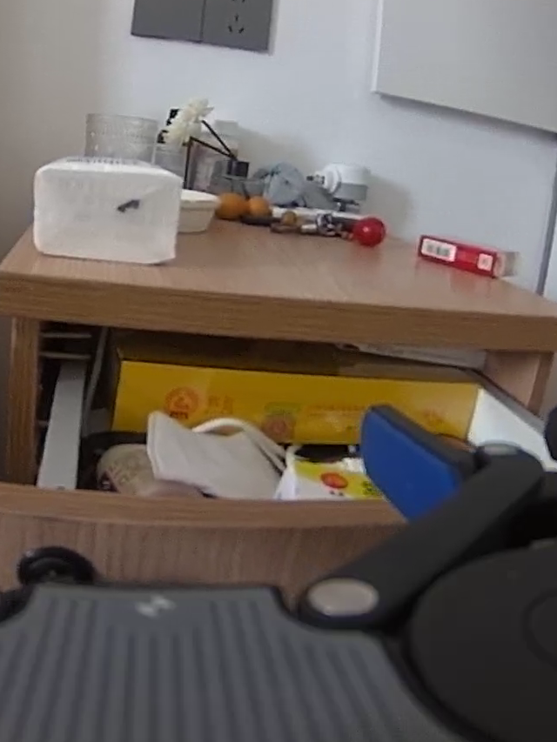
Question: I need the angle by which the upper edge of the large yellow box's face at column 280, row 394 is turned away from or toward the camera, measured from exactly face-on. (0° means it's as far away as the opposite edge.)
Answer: toward the camera by 22°

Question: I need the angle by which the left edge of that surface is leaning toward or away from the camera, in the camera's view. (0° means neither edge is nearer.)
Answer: toward the camera by 22°

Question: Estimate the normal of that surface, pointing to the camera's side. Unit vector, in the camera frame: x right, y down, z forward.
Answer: (0.35, 0.32, -0.88)

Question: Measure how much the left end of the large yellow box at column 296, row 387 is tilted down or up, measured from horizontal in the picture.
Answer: up by 5°

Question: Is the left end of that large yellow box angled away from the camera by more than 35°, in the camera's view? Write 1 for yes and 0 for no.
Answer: 0

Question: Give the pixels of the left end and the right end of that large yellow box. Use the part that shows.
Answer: column 113, row 369 and column 478, row 398

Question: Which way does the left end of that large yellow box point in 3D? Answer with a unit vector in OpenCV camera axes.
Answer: (-0.92, -0.09, -0.37)

